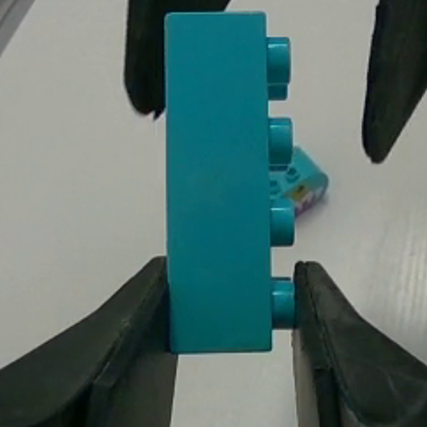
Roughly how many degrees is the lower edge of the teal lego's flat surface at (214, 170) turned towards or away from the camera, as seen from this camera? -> 8° towards the camera.
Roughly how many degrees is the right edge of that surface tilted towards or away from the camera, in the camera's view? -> 5° towards the camera.
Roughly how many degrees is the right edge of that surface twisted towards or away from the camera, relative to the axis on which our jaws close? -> 1° towards the camera.
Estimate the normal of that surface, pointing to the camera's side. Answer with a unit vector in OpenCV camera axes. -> [-0.09, -0.07, -0.99]
